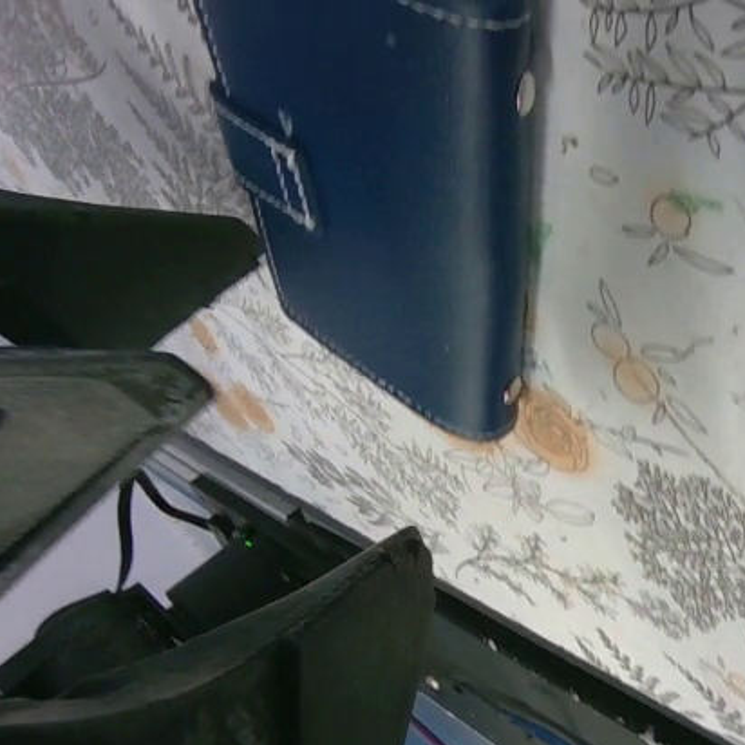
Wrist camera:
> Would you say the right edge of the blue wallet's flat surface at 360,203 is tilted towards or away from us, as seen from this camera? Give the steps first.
Normal (right, down, forward): (-0.71, 0.56, -0.43)
Result: towards
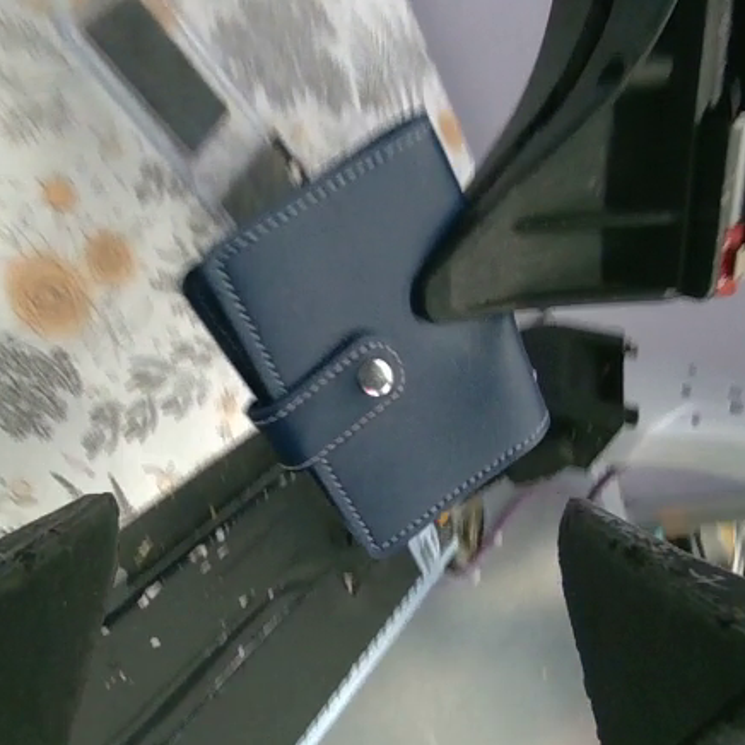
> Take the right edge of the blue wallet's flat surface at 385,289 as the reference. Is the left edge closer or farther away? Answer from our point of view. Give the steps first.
Normal (right, down, forward): (0.46, 0.22, -0.86)
Result: closer
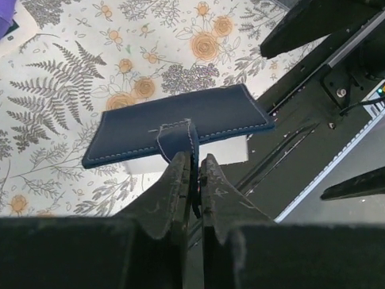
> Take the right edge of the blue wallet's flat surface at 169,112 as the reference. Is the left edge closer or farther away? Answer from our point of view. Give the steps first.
Normal (right, down, forward): (-0.19, -0.86, -0.48)
Result: farther away
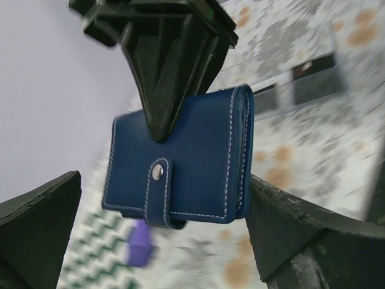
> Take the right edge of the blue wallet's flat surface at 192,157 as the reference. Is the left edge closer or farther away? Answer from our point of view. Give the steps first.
Normal (right, down, forward): (-0.56, -0.20, -0.80)
Result: farther away
